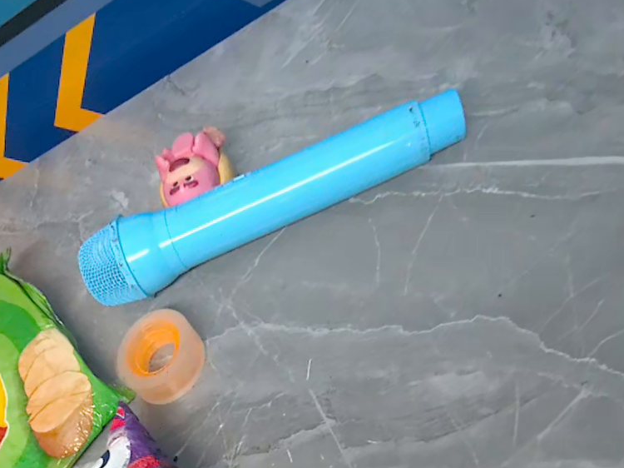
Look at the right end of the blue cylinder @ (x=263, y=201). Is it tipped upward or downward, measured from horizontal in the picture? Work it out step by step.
Ends: right (x=463, y=111); left (x=84, y=281)
Result: Upward.
